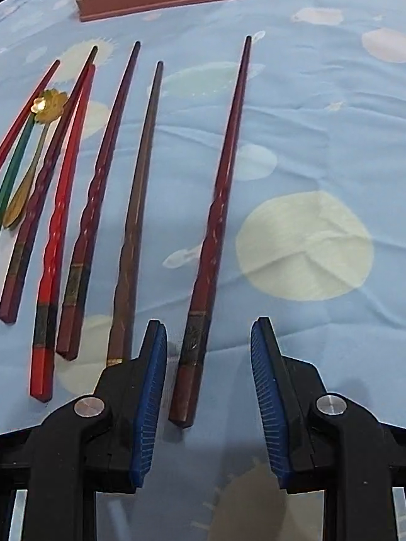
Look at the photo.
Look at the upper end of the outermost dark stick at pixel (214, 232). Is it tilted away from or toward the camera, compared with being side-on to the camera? away
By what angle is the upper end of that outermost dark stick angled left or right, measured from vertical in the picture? 10 degrees right
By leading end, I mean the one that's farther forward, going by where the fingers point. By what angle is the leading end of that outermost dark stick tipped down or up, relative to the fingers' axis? 43 degrees up
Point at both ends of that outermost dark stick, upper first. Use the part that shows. (248, 36) and (179, 428)
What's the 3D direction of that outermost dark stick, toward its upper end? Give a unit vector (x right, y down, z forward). (0.16, -0.87, 0.46)
